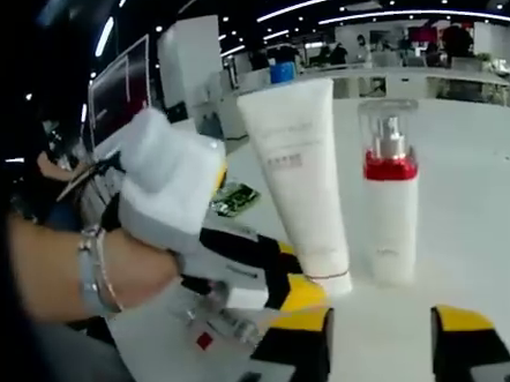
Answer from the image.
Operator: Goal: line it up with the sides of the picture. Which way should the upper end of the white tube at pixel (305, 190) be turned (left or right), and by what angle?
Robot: Turn it right by 16°.
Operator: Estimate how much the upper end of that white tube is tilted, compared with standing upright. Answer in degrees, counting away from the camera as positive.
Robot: 2
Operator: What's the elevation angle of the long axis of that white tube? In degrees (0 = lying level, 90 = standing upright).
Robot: 87°.
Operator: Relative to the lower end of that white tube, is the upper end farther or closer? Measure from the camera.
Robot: Closer.
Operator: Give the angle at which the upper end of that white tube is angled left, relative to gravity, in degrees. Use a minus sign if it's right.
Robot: 2
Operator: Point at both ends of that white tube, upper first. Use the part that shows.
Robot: (279, 84) and (340, 295)
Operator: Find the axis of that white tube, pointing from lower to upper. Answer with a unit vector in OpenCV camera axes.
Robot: (-0.35, -0.85, -0.40)
